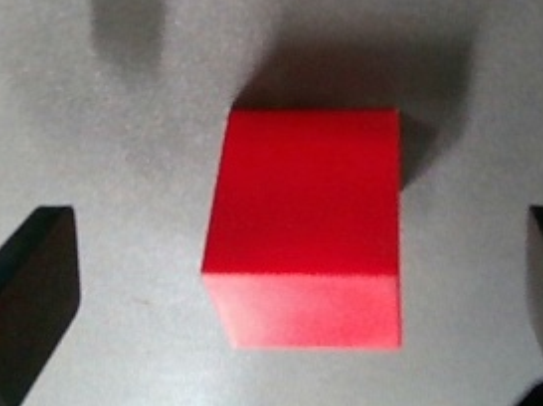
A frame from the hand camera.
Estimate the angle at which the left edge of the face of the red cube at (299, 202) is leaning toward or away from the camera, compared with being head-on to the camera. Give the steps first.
Normal (right, down, forward): x=-0.14, y=-0.50, z=-0.85
Result: Away by 7 deg

